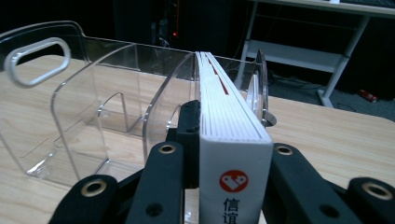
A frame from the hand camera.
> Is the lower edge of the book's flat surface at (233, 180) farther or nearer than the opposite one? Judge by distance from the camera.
Farther
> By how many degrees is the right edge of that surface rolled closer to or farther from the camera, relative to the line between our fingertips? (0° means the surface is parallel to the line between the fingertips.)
0 deg
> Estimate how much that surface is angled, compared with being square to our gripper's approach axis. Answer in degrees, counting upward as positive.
-2
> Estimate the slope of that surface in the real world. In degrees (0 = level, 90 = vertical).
74 deg
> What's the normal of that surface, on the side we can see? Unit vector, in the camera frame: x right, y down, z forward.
(0.01, 0.34, -0.94)
